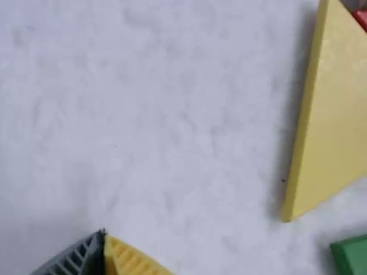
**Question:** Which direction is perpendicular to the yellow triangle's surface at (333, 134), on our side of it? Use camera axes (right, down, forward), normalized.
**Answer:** [0.11, -0.26, -0.96]

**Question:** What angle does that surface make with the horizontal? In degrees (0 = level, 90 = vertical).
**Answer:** 3 degrees

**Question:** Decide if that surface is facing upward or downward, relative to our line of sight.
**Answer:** up

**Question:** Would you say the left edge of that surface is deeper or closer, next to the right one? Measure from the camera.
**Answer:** closer

